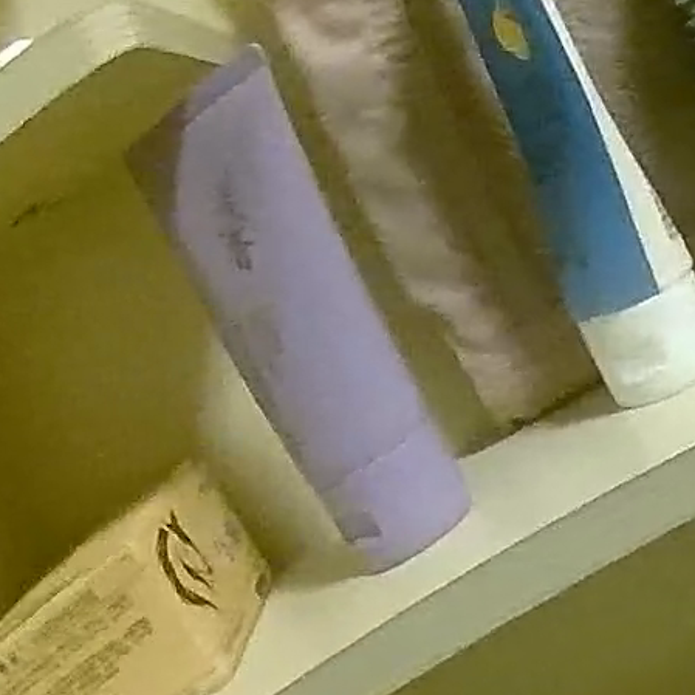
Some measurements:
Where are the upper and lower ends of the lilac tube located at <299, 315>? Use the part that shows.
<188, 83> and <426, 546>
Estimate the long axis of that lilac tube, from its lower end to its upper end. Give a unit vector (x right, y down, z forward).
(-0.50, -0.87, -0.04)
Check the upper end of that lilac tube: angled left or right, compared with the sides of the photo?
left
